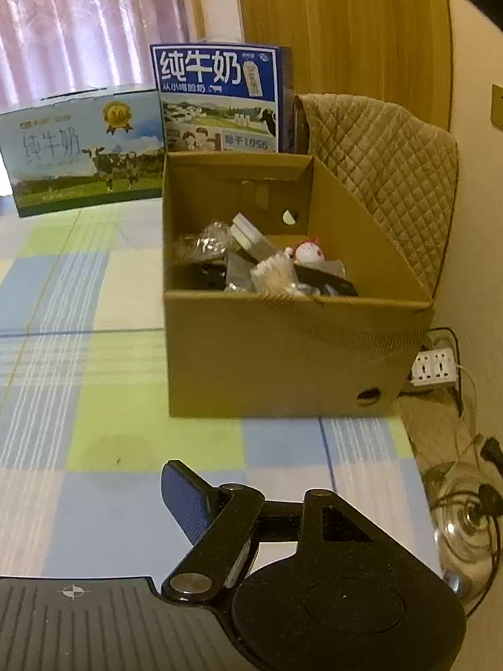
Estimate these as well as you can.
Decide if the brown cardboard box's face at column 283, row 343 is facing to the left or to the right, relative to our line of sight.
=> right
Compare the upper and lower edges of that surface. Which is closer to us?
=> upper
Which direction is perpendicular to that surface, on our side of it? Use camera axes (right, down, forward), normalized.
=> (0.12, 0.66, -0.74)
